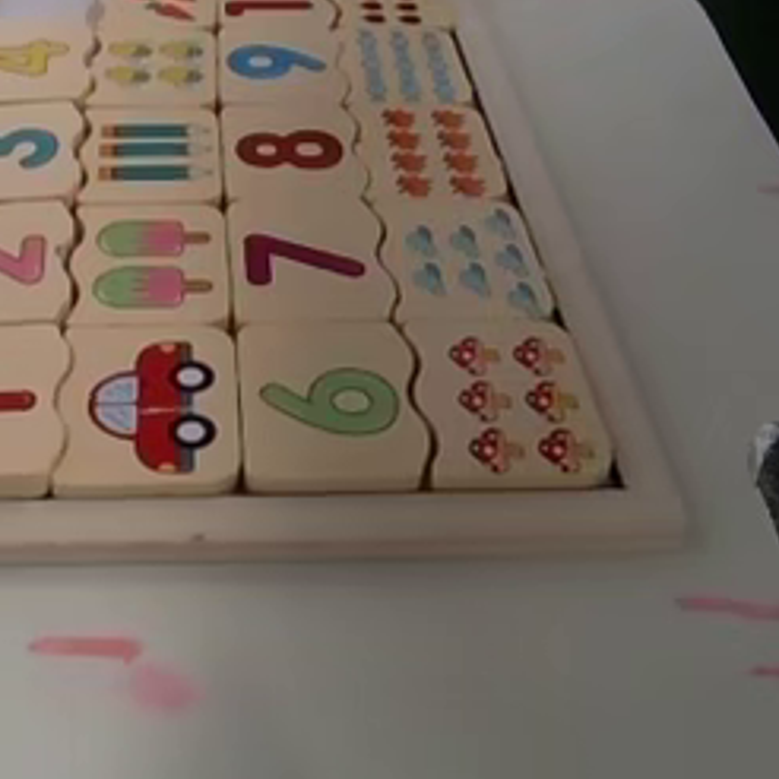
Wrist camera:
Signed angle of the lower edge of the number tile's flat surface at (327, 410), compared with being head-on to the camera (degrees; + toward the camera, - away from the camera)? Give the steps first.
Normal (right, down, forward): (0.11, -0.73, -0.67)
Result: 46

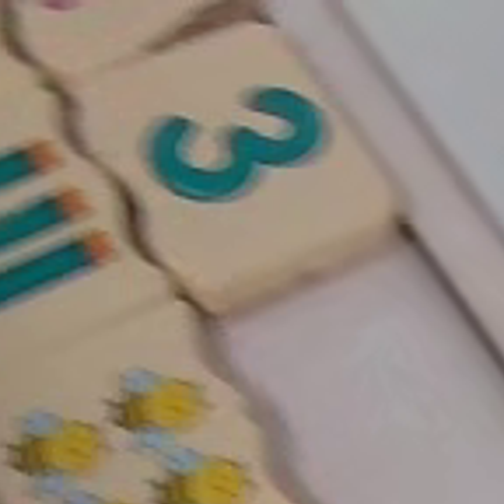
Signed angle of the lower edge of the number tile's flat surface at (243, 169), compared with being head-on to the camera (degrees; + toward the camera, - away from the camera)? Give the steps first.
Normal (right, down, forward): (-0.13, -0.66, -0.74)
Result: 45

